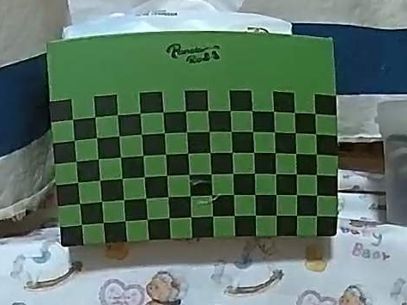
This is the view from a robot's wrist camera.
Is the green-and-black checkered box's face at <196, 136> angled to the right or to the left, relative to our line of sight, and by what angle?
Right by 6°
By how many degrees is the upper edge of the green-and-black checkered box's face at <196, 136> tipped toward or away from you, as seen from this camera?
Away by 3°
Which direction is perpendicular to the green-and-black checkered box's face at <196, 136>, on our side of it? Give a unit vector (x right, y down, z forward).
[0.12, -0.02, -0.99]
